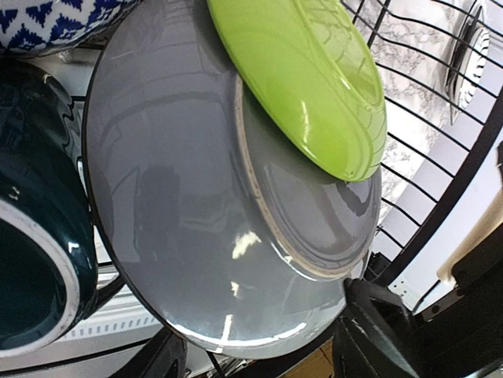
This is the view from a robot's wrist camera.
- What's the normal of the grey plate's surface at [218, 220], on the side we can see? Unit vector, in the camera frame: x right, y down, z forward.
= x=0.48, y=0.01, z=-0.87
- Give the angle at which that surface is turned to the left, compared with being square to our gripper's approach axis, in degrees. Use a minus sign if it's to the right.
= -33
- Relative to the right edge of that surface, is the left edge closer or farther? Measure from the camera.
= closer
